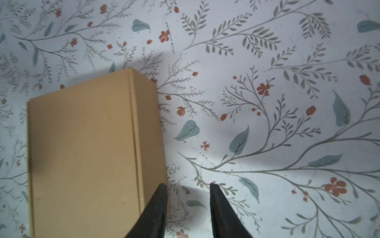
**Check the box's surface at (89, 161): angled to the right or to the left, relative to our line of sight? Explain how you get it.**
Normal (right, down, forward): x=-0.22, y=-0.05, z=-0.97
Result: Left

